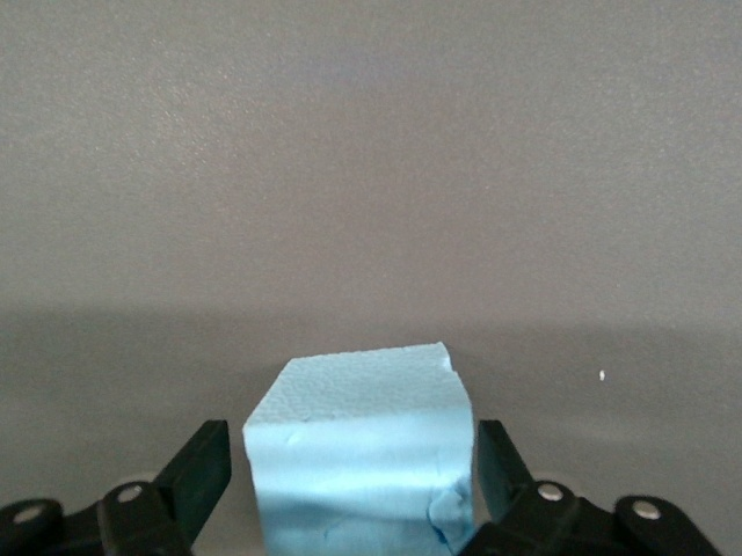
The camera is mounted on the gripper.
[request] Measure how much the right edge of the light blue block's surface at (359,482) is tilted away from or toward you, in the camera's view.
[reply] Toward by 2 deg.
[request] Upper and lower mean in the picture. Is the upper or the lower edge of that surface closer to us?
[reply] Upper.
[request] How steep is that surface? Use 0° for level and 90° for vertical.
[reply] 1 deg.
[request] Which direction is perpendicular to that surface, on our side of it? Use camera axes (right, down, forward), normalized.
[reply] [-0.01, 0.09, -1.00]
